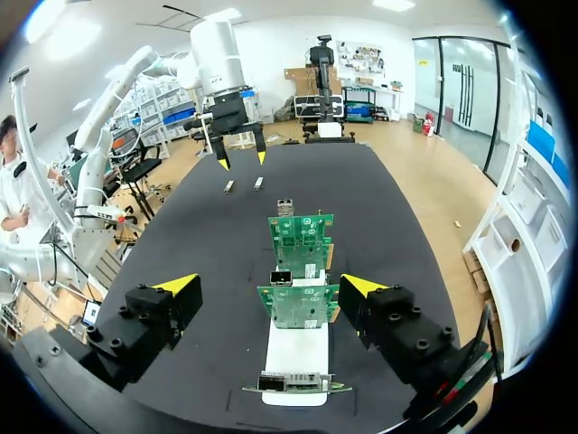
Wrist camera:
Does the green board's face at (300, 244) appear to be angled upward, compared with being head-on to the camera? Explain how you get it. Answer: Normal (right, down, forward): (-0.02, 0.65, -0.76)
Result: no
